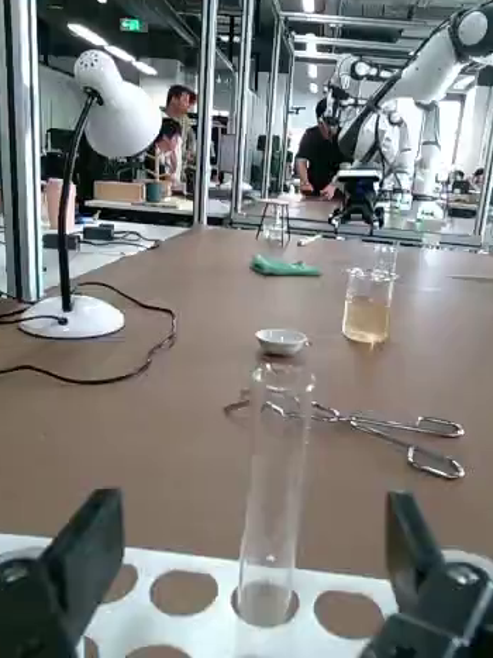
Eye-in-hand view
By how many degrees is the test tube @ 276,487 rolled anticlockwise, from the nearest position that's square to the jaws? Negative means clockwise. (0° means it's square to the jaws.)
-6
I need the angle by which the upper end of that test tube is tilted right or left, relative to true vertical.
1 degree right
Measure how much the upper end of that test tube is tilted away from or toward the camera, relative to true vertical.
8 degrees away
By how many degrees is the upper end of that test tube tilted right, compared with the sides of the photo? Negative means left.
6
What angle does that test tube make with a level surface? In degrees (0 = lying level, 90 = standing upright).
82 degrees
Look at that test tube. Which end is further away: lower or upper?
lower
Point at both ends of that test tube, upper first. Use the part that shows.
288,364 and 262,626
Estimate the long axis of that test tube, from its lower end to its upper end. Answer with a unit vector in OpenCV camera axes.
[0.09, -0.98, -0.16]
